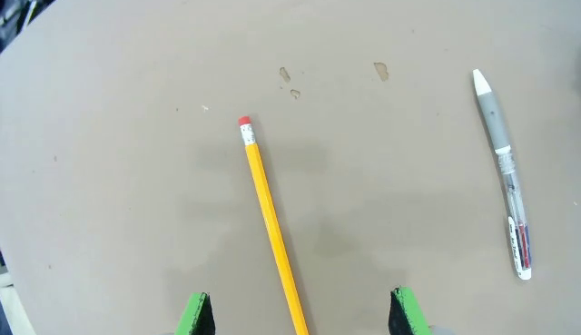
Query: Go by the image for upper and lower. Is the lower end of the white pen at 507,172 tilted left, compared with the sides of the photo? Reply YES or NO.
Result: NO
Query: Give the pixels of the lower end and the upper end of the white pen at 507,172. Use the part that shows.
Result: 523,280 and 476,69
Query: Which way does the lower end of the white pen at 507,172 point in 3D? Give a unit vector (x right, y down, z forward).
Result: x=0.32, y=0.95, z=-0.01
